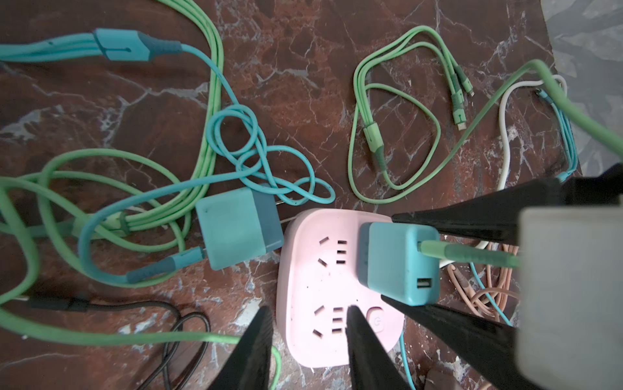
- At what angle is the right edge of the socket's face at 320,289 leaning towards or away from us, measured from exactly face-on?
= Away by 25°.
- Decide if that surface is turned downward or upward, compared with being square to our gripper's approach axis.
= Up.
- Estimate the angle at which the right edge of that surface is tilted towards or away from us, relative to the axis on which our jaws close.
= Away by 21°.
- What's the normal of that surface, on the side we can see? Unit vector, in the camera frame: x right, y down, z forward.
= (0.37, -0.07, -0.93)
